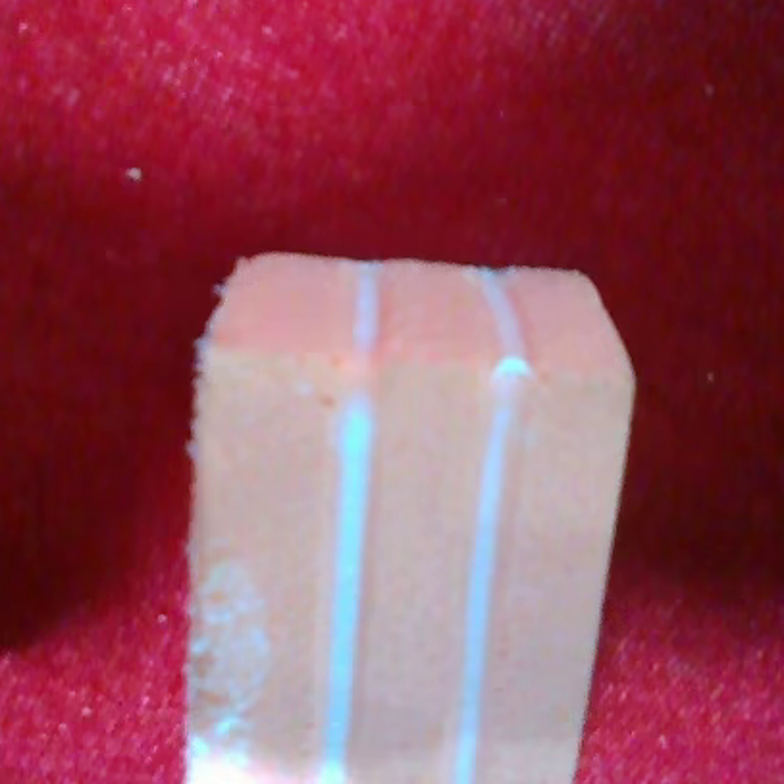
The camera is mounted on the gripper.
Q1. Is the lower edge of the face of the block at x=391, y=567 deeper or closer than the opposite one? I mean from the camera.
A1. Deeper

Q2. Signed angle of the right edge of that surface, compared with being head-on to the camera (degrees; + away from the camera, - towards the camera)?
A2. 0

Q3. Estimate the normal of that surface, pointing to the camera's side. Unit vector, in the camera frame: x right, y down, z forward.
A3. x=0.00, y=0.42, z=-0.91

